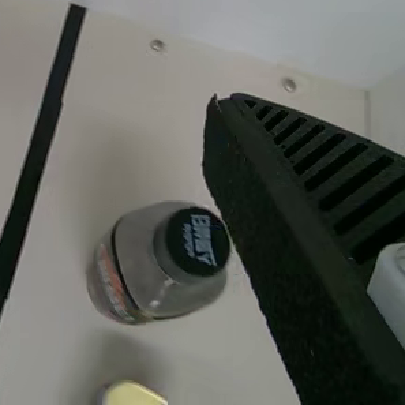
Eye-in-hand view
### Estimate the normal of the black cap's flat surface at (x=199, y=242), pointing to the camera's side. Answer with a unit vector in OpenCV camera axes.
[0.36, -0.27, -0.89]

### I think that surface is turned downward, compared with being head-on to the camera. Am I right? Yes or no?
No.

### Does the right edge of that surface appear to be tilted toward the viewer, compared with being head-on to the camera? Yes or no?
No.

